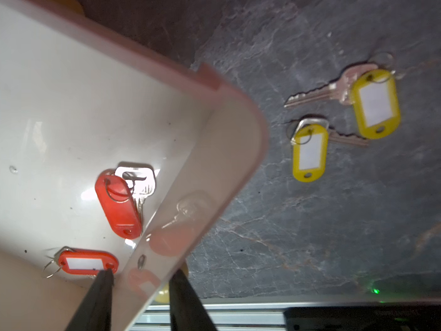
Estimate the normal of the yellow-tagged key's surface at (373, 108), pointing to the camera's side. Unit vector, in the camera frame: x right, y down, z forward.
(0.13, 0.51, -0.85)
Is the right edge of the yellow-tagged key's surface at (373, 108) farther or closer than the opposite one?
Farther
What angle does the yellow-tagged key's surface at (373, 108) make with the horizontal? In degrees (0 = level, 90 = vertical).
4°
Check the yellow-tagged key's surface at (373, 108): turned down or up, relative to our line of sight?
Down
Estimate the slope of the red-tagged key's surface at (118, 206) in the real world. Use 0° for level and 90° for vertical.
1°
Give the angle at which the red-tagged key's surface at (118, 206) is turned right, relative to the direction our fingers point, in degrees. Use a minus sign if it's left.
-12
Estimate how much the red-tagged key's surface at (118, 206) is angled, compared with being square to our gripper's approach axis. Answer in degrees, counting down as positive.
2
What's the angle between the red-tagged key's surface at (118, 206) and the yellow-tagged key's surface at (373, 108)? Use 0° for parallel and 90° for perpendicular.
3°
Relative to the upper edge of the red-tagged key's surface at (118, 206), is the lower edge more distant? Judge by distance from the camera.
Yes
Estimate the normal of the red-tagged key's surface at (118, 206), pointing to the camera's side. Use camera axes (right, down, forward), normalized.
(0.11, 0.47, -0.88)
